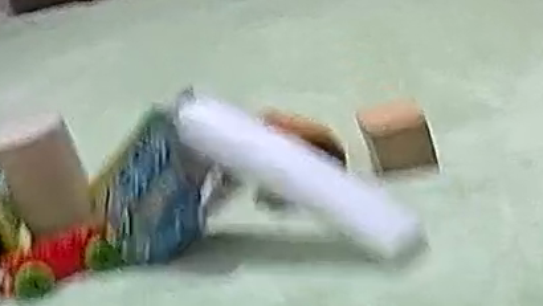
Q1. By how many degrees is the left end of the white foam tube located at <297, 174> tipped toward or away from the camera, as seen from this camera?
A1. Away from the camera by 17°.

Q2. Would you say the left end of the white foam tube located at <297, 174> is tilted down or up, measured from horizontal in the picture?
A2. Up.

